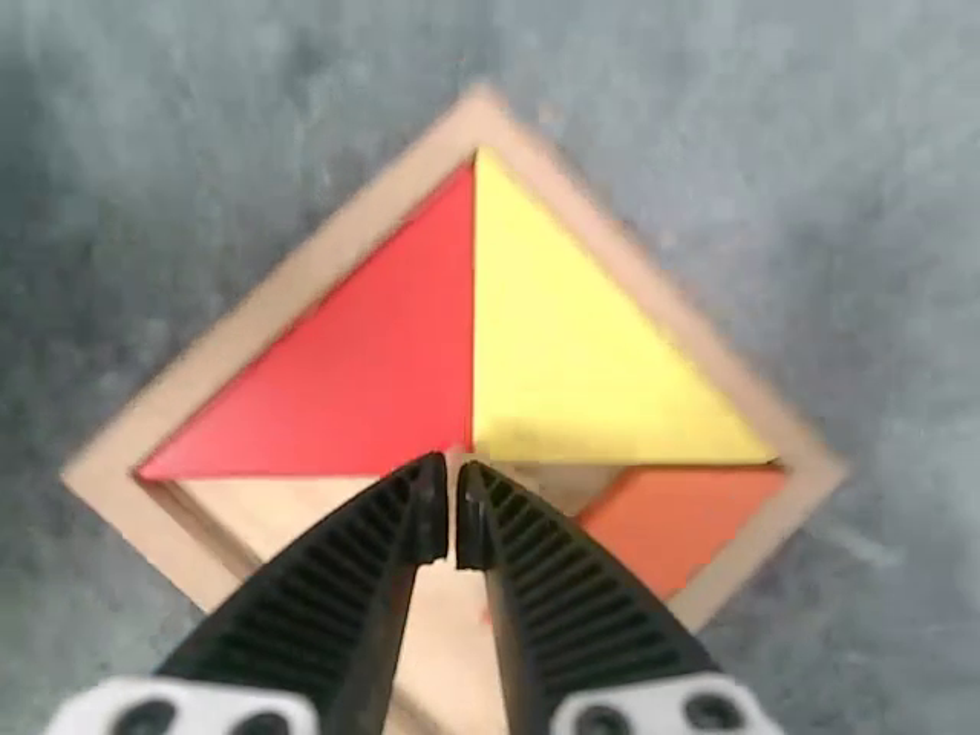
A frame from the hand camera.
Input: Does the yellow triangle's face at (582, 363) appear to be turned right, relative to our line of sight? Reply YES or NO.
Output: YES
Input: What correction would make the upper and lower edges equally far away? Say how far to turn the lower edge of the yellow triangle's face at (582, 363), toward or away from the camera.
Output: turn it 1° away from the camera
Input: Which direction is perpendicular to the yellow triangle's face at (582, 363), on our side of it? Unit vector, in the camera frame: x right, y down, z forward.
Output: (0.09, -0.01, -1.00)
